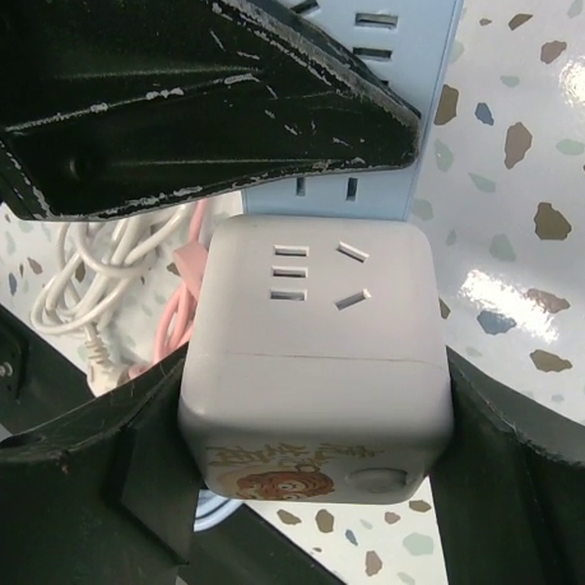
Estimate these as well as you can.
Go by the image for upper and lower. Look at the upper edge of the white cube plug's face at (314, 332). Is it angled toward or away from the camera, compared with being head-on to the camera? away
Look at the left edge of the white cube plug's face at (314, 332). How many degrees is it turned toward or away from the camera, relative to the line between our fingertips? 2° toward
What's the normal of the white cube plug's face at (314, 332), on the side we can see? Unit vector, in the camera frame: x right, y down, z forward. x=-0.02, y=-0.58, z=-0.81
